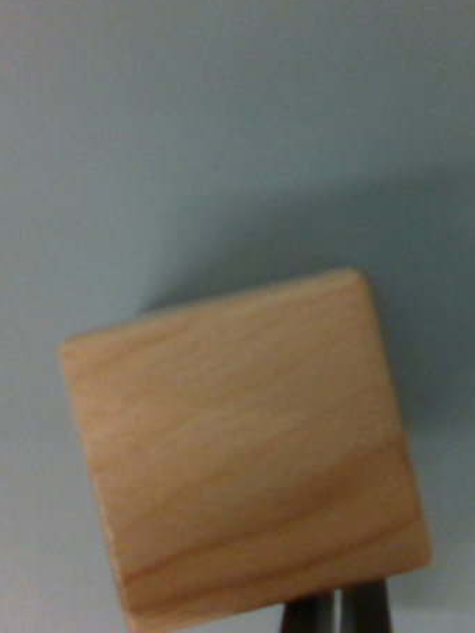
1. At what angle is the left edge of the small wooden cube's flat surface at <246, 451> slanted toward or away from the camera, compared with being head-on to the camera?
Away from the camera by 4 deg
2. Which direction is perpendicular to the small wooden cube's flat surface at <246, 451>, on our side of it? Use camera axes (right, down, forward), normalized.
(-0.08, 0.06, -0.99)
